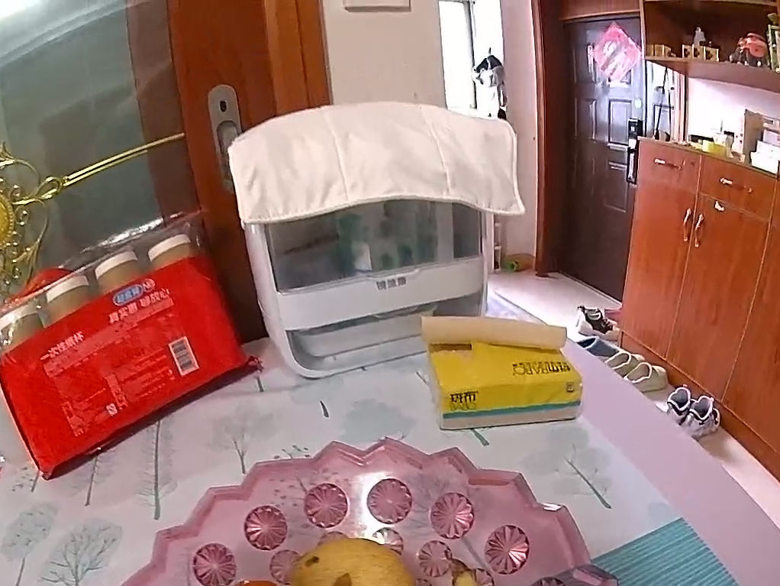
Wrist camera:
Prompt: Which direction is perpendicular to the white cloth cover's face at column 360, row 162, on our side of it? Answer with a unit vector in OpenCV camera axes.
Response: x=0.21, y=-0.33, z=-0.92

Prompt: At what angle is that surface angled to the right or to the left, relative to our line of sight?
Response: 11 deg right

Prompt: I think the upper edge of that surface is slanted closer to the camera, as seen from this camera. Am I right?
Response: no

